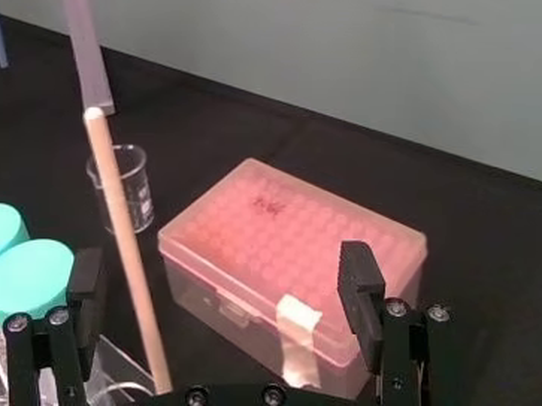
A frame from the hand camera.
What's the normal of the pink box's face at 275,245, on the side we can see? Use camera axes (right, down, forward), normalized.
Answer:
x=-0.03, y=-0.74, z=-0.67
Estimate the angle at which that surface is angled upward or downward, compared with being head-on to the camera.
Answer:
44° up
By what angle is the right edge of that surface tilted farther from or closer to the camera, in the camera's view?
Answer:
2° closer
